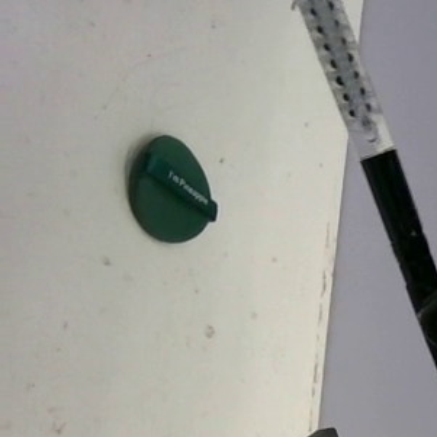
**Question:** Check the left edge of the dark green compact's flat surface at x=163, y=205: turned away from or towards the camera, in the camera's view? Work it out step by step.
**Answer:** Normal (right, down, forward): [0.72, 0.23, -0.66]
Result: towards

